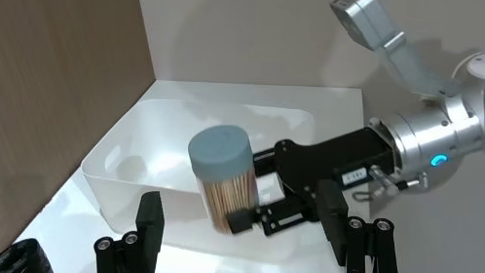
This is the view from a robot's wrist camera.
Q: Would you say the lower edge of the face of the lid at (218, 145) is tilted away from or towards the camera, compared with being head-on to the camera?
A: towards the camera
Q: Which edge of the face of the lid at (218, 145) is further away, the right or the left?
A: the left edge
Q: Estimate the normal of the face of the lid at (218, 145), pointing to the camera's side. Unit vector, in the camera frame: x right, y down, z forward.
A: x=-0.15, y=-0.79, z=-0.60
